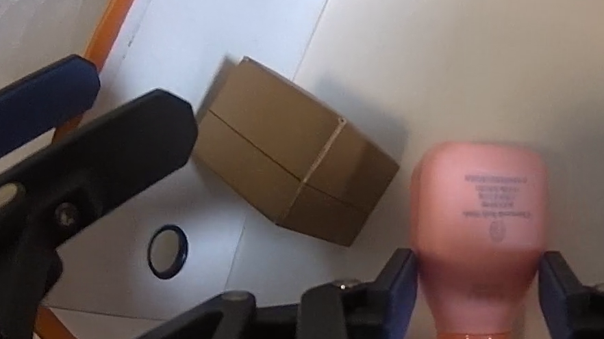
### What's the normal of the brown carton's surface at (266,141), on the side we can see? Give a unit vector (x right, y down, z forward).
[-0.48, -0.28, -0.83]

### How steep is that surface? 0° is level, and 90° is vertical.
1 degree

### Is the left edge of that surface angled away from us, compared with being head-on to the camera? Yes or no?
Yes

